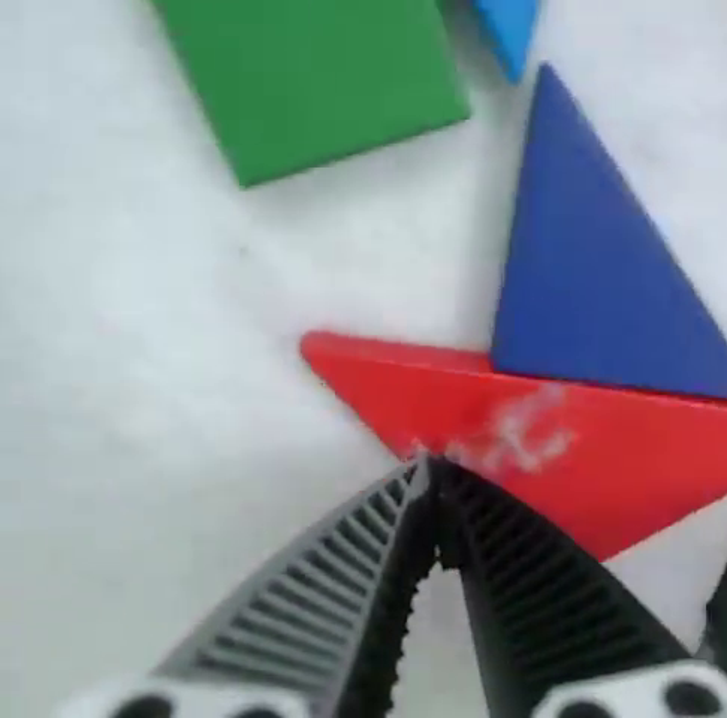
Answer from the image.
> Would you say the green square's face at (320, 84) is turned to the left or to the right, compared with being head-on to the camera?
Left
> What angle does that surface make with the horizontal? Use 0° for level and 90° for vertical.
1°
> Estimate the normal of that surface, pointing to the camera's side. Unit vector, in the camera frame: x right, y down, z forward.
(-0.08, 0.40, -0.91)
